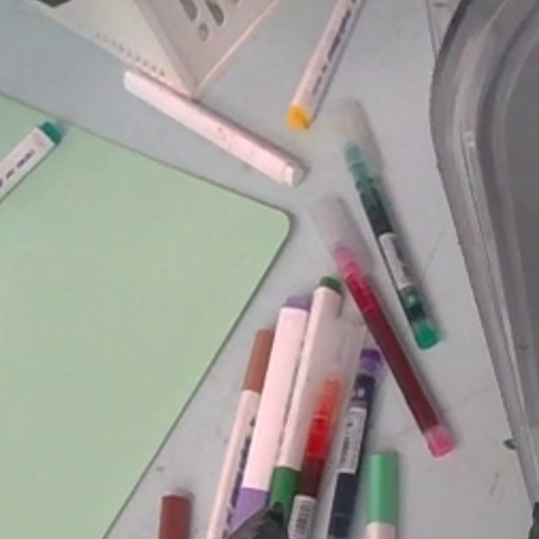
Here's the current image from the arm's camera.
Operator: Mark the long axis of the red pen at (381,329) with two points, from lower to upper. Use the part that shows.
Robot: (445,454) and (316,201)
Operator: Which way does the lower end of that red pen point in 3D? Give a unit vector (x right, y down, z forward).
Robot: (0.35, 0.75, -0.56)
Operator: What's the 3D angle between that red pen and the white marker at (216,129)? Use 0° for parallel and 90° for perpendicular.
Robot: 27°
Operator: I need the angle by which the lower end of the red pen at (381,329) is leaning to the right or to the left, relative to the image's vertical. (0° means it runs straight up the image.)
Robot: right by 27°
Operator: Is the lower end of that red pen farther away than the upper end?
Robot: no
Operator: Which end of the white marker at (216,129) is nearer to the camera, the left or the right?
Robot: right
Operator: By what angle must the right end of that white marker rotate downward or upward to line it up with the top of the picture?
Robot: turn it up by 30°
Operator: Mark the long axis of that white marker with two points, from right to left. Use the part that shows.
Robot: (302,180) and (124,76)
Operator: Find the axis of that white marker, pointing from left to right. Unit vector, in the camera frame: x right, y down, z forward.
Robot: (0.72, 0.45, -0.53)
